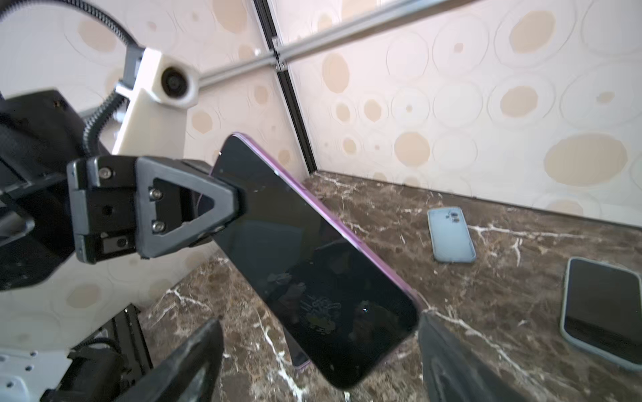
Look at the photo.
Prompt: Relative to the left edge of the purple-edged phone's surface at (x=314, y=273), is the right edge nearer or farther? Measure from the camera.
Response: Nearer

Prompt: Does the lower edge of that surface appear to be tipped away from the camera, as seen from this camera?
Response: Yes

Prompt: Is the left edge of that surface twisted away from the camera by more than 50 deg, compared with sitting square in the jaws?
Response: No

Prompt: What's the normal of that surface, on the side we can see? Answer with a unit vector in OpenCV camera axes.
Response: (-0.44, 0.07, -0.90)

